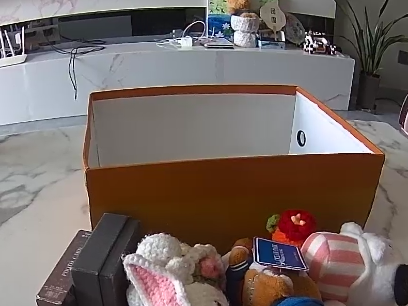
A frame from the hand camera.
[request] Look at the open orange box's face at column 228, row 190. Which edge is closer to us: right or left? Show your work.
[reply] Normal (right, down, forward): x=0.24, y=0.43, z=-0.87
Result: left
